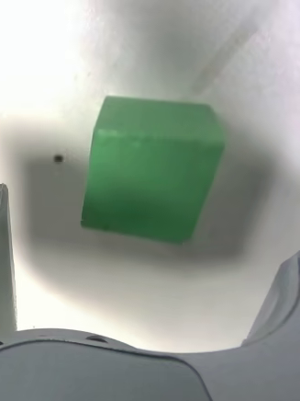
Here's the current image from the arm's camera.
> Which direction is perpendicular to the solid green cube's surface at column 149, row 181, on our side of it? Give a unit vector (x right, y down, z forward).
x=0.04, y=0.49, z=-0.87
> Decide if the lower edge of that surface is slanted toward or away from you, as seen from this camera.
Away.
